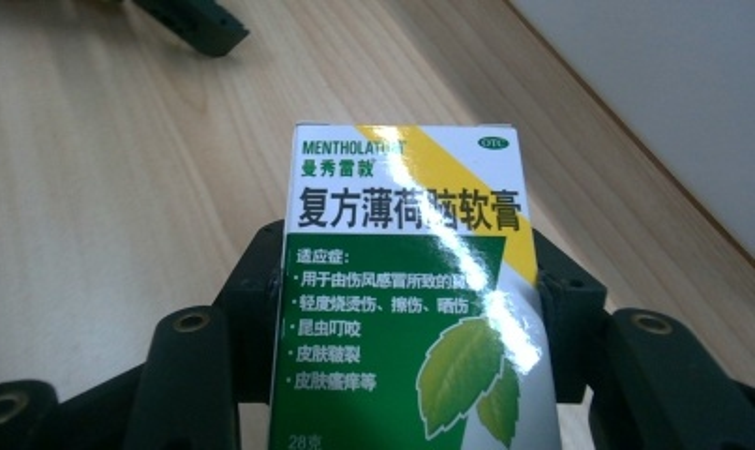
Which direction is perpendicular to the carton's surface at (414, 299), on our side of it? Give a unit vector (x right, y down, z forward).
[0.03, -0.32, -0.95]
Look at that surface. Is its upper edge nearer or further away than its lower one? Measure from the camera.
further away
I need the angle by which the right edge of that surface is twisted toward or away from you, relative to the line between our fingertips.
toward by 2°
